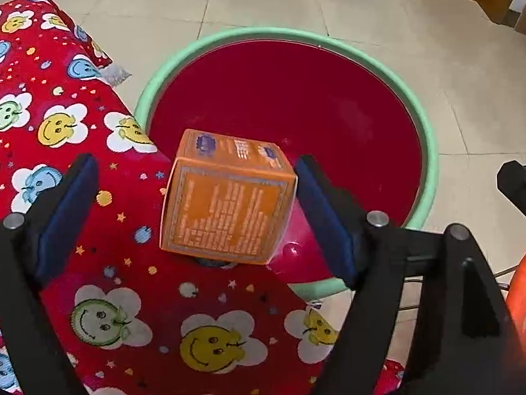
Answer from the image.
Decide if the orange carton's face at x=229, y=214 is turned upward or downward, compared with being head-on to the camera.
downward
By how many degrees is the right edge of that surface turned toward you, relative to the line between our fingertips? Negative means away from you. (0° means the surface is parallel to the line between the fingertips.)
3
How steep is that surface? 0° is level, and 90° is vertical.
48°
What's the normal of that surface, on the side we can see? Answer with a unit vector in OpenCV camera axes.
x=0.15, y=0.45, z=-0.88
